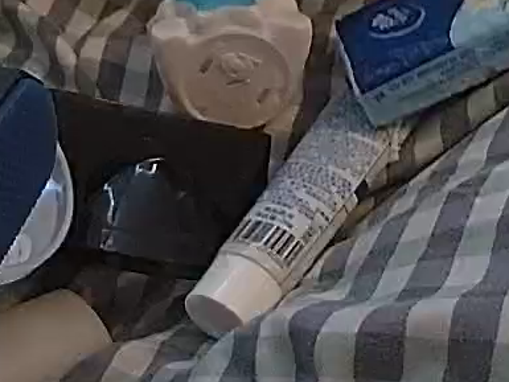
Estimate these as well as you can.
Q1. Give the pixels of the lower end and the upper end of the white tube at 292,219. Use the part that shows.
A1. 206,332 and 377,103

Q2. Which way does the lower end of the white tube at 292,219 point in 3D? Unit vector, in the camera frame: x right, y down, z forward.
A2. (-0.49, 0.60, -0.63)

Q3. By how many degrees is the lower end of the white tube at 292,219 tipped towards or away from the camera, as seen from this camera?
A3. 40 deg towards

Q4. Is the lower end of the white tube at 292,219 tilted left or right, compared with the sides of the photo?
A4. left

